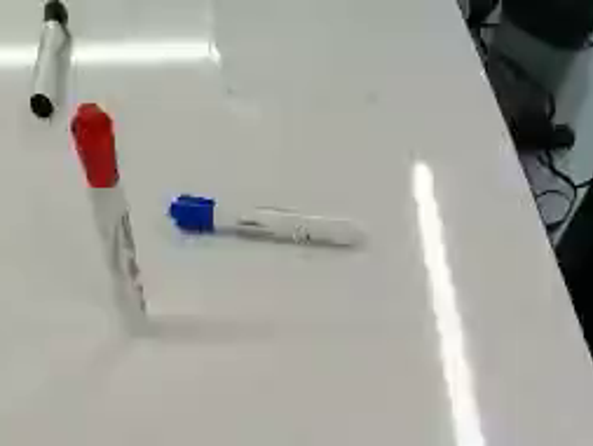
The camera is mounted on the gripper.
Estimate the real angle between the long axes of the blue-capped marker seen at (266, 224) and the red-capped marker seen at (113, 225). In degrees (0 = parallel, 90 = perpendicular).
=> 88 deg
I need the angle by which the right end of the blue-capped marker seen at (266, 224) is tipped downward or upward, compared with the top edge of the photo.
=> downward by 7 deg
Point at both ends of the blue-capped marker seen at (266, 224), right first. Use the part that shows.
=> (363, 236) and (169, 212)
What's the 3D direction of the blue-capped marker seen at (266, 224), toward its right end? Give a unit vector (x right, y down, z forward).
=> x=0.99, y=0.13, z=0.01
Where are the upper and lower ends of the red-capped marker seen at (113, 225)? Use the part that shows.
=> (85, 103) and (137, 327)
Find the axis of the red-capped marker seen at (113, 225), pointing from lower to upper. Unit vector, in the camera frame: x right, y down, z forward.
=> x=0.07, y=-0.77, z=-0.63
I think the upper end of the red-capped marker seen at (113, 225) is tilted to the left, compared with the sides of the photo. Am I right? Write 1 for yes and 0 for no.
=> 1
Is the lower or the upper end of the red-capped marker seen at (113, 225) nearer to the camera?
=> the upper end
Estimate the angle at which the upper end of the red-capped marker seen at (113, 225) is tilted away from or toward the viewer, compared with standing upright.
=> 0 deg
